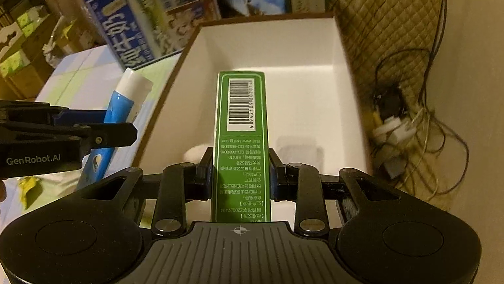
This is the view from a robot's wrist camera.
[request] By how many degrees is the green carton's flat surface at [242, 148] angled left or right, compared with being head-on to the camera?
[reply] 0°.
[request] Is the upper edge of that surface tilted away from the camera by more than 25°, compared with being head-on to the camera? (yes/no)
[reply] No.
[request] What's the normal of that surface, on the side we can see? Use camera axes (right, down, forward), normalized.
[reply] [0.04, -0.31, -0.95]
